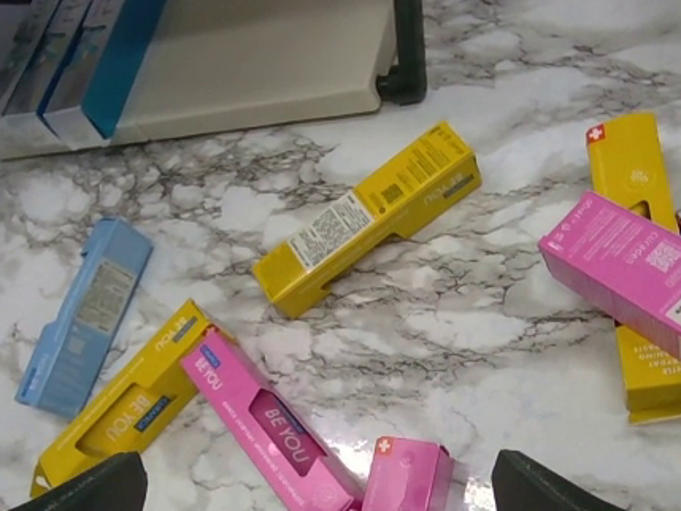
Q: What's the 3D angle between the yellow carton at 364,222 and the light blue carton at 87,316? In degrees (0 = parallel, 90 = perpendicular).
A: 41°.
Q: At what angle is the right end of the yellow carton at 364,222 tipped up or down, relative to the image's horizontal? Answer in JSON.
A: {"direction": "up", "degrees": 36}
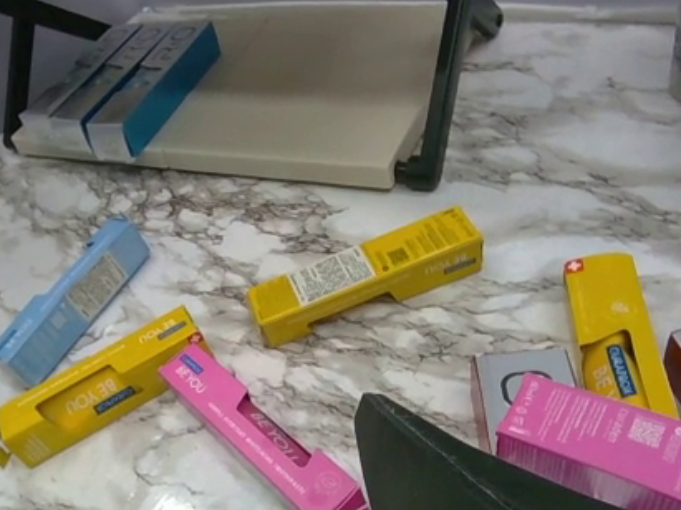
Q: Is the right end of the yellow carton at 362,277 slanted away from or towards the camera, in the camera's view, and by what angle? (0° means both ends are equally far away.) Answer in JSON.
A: {"direction": "away", "degrees": 9}
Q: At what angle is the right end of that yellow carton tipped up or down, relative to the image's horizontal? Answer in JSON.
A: {"direction": "up", "degrees": 21}
